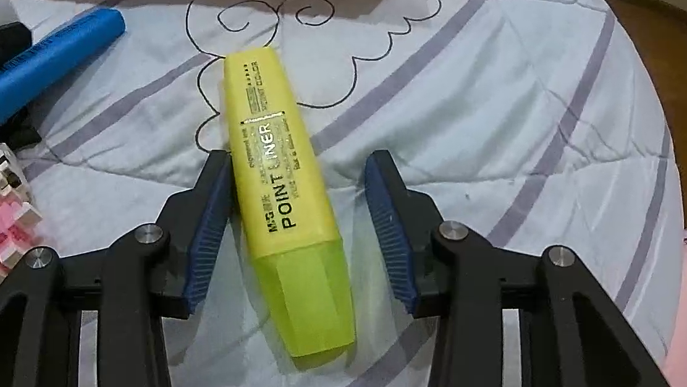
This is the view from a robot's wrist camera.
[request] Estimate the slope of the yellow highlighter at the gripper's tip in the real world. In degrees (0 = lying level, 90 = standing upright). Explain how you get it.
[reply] Ends: lower (325, 351); upper (249, 50)
Axis, upper to lower (right, down, forward): (0.30, 0.90, -0.31)
Up: (0.09, -0.35, -0.93)
Result: 0 degrees
